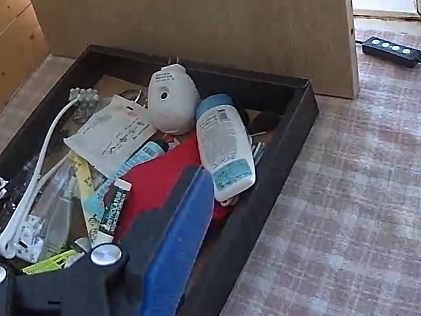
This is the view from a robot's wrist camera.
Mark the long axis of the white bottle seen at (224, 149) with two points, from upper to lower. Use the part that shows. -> (209, 96) and (240, 201)
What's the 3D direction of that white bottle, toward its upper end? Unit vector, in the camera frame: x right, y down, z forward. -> (-0.15, -0.62, 0.77)
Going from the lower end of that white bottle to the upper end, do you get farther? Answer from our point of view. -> Yes.
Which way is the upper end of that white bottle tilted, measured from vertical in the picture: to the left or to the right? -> Left.
